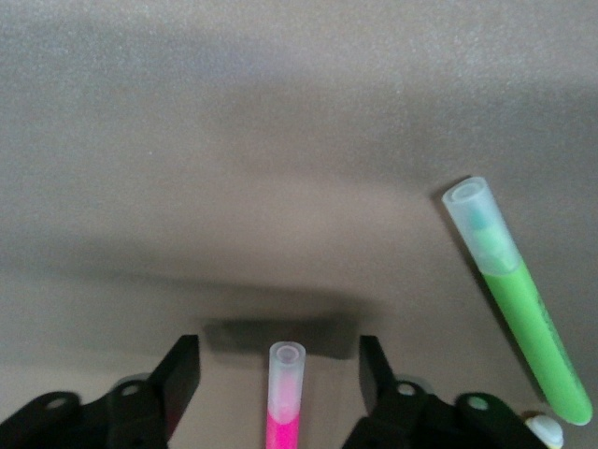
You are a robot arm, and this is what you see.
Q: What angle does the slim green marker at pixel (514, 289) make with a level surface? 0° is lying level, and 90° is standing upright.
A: 1°.
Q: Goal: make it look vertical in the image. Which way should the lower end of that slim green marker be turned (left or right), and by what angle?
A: Turn it left by 26°.
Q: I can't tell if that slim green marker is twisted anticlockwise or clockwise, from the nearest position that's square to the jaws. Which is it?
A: Anticlockwise.
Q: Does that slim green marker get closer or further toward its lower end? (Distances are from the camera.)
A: Further.
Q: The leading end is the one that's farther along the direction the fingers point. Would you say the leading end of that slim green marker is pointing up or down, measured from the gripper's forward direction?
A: Down.
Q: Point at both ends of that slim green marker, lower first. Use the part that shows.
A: (581, 424) and (461, 181)
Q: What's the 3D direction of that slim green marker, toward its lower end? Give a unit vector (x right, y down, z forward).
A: [0.55, 0.78, 0.31]
